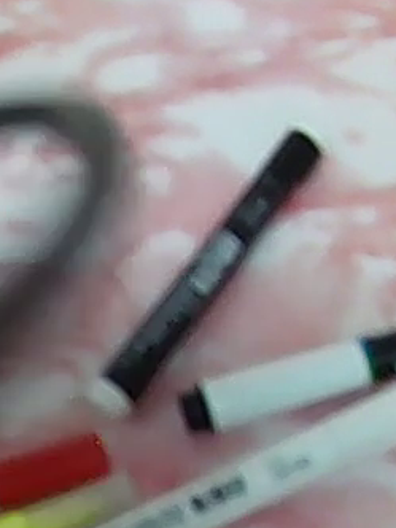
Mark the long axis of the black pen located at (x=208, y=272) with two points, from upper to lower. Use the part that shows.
(x=308, y=137) and (x=100, y=410)
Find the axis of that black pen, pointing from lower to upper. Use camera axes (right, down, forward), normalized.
x=0.54, y=-0.67, z=0.51
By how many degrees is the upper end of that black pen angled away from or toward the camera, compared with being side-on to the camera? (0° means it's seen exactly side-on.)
away by 31 degrees
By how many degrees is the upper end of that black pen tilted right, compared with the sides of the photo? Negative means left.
37
